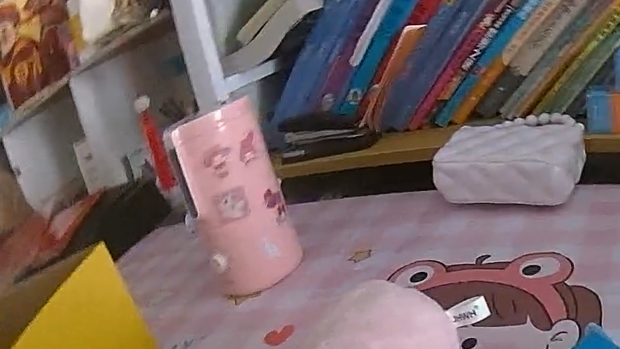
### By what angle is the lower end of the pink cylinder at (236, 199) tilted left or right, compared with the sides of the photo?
14 deg right.

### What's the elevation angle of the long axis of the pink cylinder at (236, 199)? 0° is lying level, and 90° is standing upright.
83 deg.

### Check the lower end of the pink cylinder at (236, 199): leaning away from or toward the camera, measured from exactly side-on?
Away from the camera.

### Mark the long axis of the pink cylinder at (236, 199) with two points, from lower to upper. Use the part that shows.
(261, 290) and (217, 107)

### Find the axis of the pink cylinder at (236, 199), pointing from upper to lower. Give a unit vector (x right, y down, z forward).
[0.22, 0.95, 0.22]

